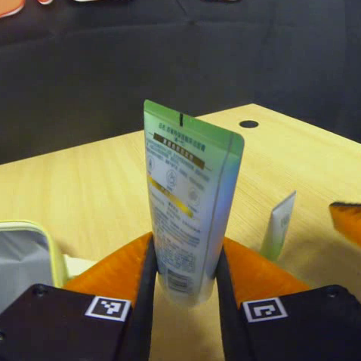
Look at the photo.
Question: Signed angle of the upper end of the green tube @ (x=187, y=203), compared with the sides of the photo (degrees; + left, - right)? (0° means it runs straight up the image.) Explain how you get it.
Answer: Ends: upper (x=187, y=99); lower (x=187, y=305)
Result: 0

